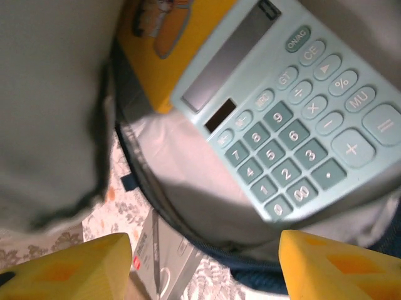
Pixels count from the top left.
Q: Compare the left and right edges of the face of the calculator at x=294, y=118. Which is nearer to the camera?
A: right
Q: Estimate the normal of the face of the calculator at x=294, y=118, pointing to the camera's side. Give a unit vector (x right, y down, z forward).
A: x=-0.53, y=0.05, z=-0.85
